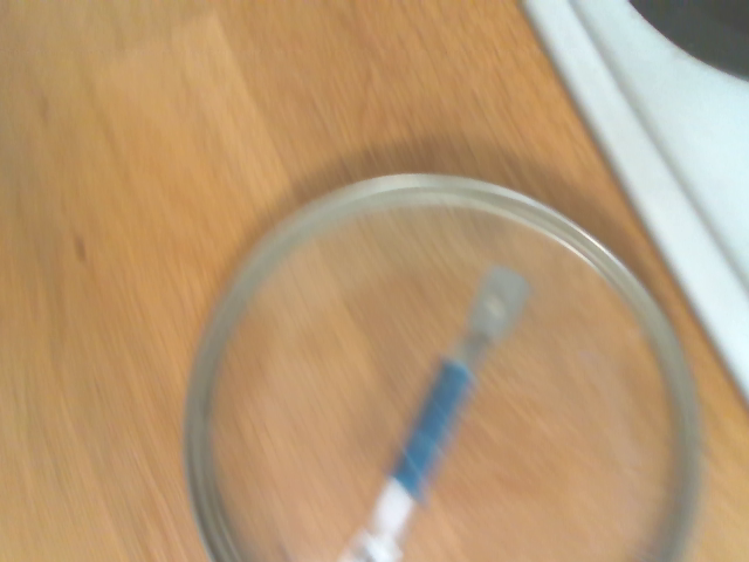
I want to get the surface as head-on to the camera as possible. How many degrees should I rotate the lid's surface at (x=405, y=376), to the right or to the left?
Turn it 3 degrees to the right.
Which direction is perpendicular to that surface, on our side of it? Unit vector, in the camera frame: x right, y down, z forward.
(-0.10, -0.12, -0.99)
